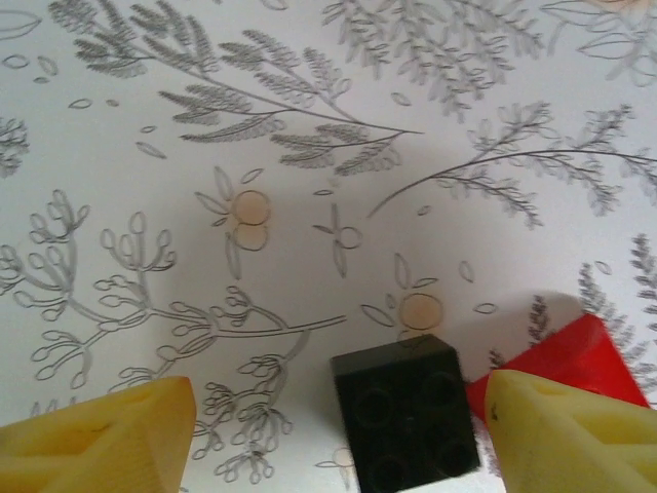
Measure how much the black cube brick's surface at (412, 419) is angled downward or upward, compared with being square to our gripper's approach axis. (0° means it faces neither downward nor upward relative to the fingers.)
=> 29° upward.
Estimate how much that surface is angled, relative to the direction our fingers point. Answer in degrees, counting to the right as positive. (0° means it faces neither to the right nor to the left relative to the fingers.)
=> 5
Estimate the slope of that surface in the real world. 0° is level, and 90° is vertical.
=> 2°.
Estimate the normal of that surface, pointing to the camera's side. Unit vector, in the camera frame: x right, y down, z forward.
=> [0.05, -0.05, -1.00]
